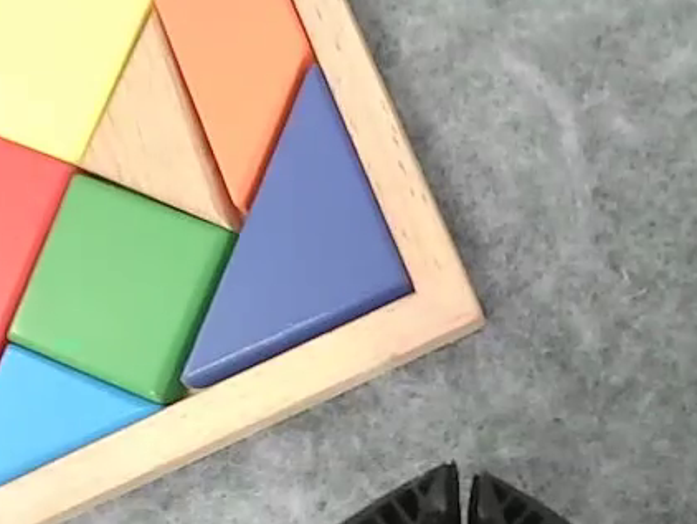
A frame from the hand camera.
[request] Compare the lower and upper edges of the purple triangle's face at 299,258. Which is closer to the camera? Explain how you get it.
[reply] Normal (right, down, forward): [-0.32, -0.23, -0.92]
Result: lower
